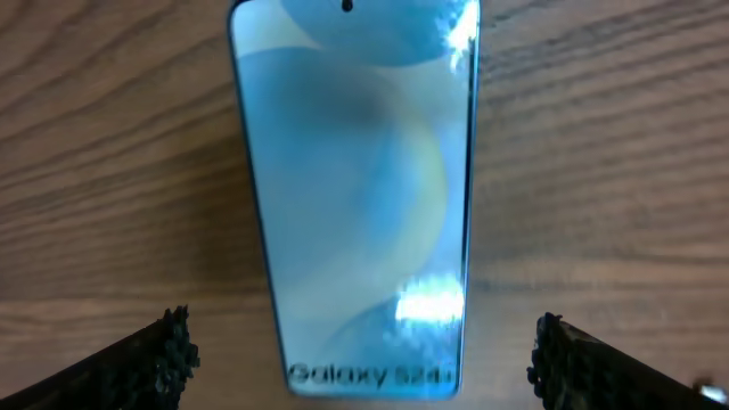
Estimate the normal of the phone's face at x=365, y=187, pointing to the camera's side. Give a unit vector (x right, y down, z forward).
[-0.09, 0.36, -0.93]
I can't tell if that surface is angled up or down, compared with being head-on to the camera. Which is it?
Down
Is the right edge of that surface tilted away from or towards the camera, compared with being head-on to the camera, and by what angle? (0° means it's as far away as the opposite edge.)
Towards by 5 deg
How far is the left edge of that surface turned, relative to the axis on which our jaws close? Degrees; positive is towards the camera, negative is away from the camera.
-5
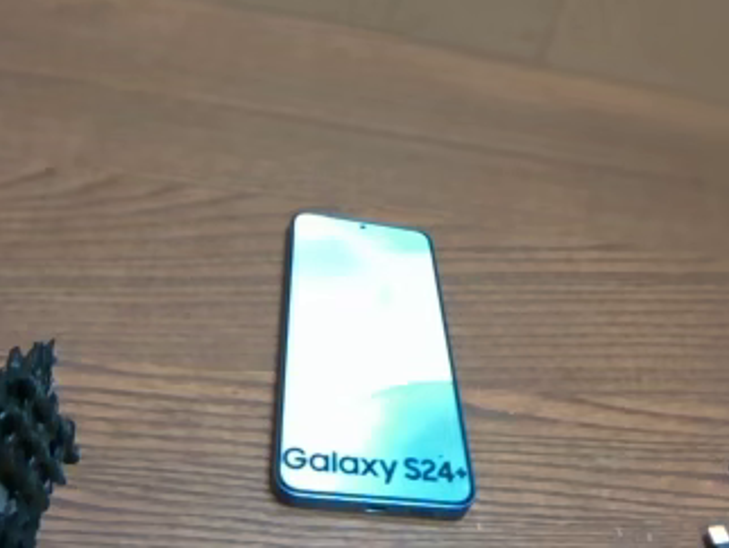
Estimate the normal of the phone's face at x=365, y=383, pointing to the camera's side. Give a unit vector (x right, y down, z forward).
[0.23, -0.72, -0.65]
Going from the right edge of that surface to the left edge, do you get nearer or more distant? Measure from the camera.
Nearer
